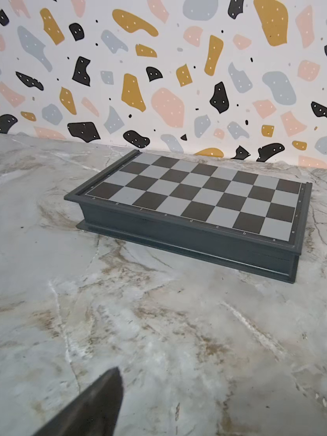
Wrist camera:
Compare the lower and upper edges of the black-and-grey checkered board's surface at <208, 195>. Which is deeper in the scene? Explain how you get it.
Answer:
Normal (right, down, forward): x=-0.13, y=-0.80, z=-0.58
Result: The upper edge.
